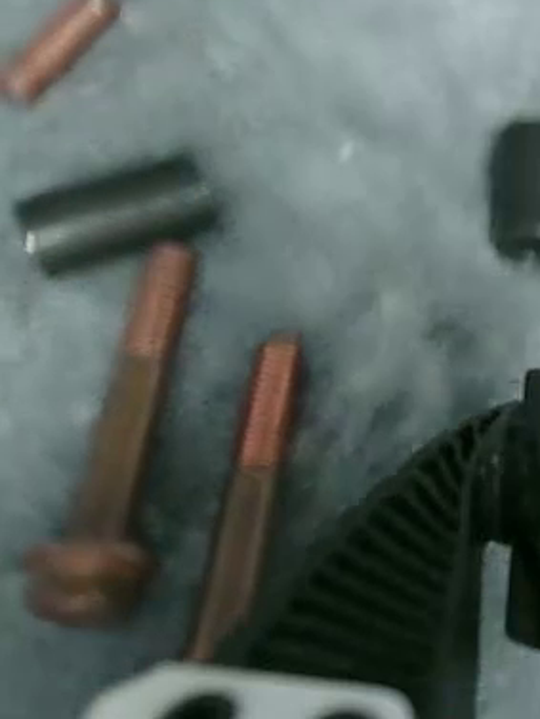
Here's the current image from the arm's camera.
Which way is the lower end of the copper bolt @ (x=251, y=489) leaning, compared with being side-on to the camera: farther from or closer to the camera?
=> Closer.
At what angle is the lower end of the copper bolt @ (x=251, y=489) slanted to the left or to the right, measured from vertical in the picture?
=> 13° left.
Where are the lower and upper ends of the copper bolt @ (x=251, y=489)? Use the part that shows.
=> (x=212, y=662) and (x=287, y=334)
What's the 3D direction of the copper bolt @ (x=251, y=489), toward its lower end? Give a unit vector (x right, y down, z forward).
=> (-0.17, 0.87, -0.47)
